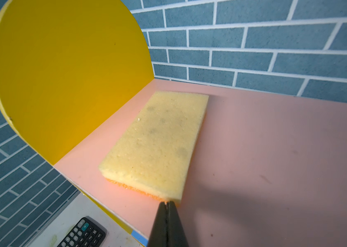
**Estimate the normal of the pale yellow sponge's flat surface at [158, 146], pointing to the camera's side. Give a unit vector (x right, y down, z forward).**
(-0.05, -0.74, -0.67)

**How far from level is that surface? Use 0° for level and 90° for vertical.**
2 degrees

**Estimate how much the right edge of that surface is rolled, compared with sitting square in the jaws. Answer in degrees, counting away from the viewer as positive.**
-6

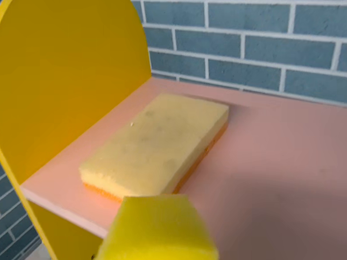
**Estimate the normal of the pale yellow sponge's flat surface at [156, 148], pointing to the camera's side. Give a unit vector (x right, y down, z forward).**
(-0.08, -0.83, -0.56)

